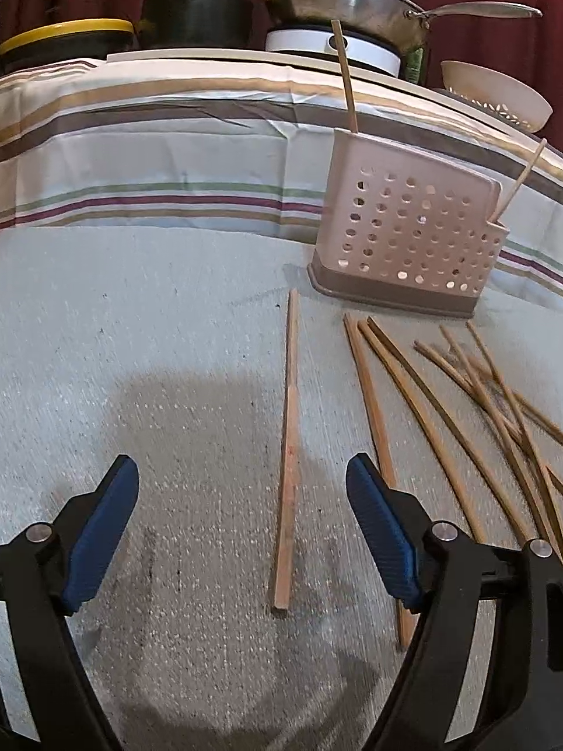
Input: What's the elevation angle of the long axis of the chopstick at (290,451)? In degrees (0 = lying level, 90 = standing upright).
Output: 0°
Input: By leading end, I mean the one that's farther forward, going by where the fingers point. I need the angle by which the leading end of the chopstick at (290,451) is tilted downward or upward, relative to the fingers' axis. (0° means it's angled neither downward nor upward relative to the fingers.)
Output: Up by 27°
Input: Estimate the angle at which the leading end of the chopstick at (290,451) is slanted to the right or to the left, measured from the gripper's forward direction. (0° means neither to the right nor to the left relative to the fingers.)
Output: Right by 7°
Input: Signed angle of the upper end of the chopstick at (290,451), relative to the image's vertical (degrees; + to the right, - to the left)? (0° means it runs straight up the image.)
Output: 2
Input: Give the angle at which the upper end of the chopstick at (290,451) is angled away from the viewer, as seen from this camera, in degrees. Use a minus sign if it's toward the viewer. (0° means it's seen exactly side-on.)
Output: 44
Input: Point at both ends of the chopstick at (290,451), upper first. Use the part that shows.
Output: (292,289) and (280,611)
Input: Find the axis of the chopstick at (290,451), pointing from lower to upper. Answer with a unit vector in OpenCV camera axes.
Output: [0.03, -0.68, 0.73]
